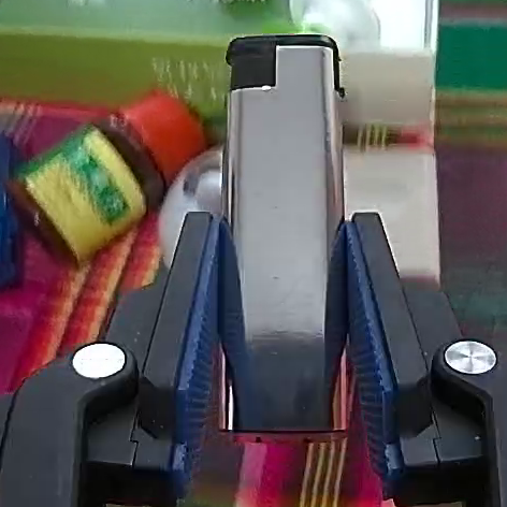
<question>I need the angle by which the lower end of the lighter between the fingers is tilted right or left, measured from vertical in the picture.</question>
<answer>0 degrees.</answer>
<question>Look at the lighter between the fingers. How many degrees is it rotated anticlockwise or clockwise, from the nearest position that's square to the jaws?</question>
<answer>0 degrees.</answer>
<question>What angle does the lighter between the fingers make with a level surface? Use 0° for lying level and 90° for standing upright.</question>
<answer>20 degrees.</answer>
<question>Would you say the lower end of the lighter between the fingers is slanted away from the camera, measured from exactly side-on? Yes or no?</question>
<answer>No.</answer>
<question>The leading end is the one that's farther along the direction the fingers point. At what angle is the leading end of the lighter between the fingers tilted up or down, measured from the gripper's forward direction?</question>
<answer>49 degrees up.</answer>
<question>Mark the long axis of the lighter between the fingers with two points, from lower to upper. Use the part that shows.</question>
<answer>(285, 437) and (281, 34)</answer>
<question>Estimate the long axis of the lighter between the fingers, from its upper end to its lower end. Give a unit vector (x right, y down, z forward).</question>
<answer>x=-0.01, y=0.98, z=-0.17</answer>
